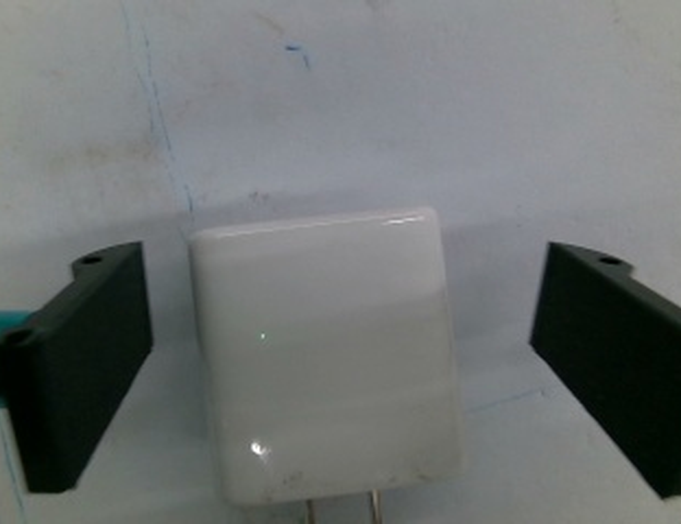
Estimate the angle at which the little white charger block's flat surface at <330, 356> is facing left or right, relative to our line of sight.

Right by 5°.

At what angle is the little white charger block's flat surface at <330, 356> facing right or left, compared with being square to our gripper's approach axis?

Right by 1°.

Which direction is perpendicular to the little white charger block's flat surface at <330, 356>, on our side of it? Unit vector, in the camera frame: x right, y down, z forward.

(0.10, -0.05, -0.99)

